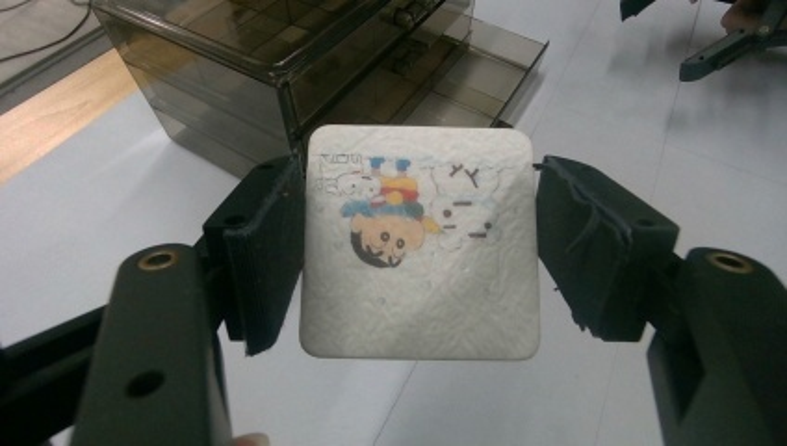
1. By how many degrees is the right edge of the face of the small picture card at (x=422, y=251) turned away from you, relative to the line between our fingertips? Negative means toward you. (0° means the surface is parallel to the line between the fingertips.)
2
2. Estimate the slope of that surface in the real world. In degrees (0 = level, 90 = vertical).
27 degrees
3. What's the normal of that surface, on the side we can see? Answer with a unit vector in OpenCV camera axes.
(0.04, -0.14, -0.99)
